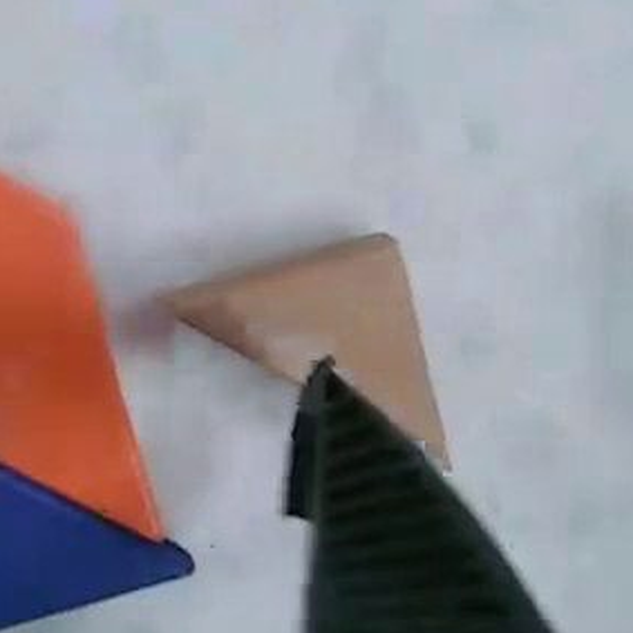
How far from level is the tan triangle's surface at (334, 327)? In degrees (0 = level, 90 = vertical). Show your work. Normal (right, down, forward): x=0.31, y=0.25, z=-0.92
Up: x=0.30, y=0.20, z=-0.93
Result: 3°
